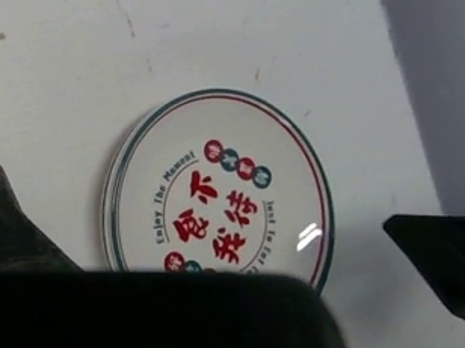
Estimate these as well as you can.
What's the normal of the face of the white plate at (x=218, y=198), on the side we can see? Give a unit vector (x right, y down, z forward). [0.62, -0.03, -0.78]
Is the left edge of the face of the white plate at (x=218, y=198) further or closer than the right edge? Closer
